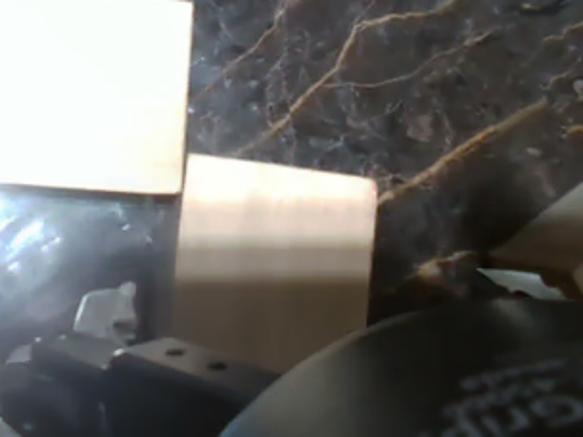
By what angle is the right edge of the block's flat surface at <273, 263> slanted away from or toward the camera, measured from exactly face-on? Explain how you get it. Normal (right, down, forward): x=0.24, y=0.01, z=-0.97
Result: Away by 13°
